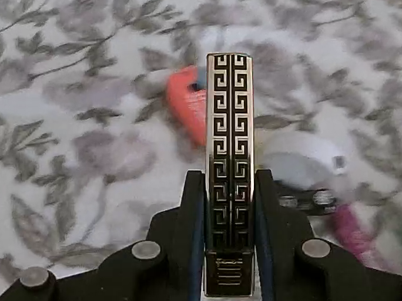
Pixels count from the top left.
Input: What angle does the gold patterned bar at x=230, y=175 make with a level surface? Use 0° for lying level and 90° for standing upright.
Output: 18 degrees
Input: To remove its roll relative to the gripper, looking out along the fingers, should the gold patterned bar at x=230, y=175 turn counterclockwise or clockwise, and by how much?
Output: 0 degrees
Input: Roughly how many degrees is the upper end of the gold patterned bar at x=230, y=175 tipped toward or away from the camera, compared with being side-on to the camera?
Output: 4 degrees away
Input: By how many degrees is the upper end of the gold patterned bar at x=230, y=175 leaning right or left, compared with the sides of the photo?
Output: 0 degrees
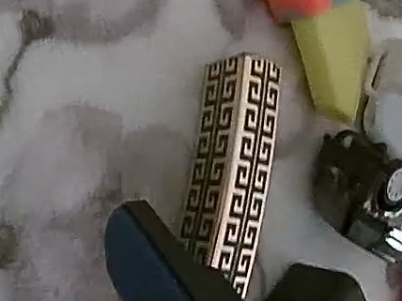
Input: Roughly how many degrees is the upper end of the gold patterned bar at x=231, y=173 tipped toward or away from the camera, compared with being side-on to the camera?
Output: 8 degrees away
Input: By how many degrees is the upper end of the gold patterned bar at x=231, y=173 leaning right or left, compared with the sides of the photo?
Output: 6 degrees right
